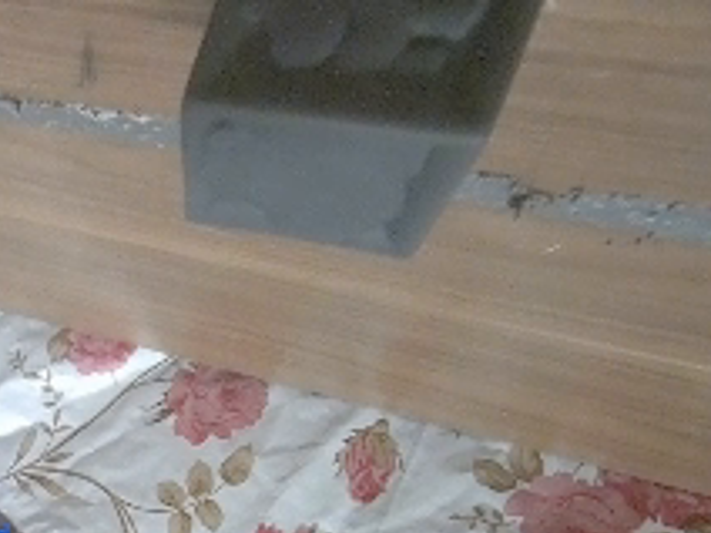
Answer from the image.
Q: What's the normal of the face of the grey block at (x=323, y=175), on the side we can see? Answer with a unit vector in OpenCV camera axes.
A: [-0.22, 0.90, -0.37]
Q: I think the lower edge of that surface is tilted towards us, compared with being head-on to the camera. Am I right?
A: No.
